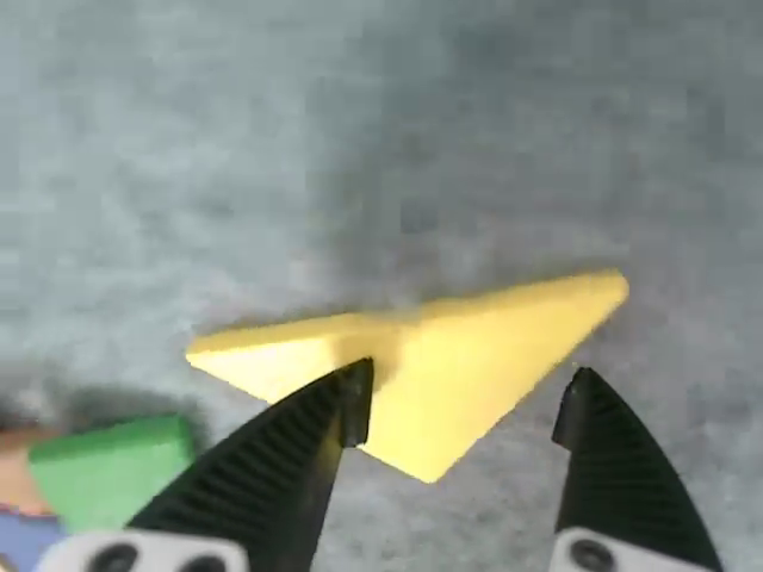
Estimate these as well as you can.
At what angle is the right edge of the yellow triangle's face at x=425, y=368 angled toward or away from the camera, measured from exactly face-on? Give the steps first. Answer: Normal (right, down, forward): x=-0.10, y=0.51, z=-0.85
Result: toward by 2°
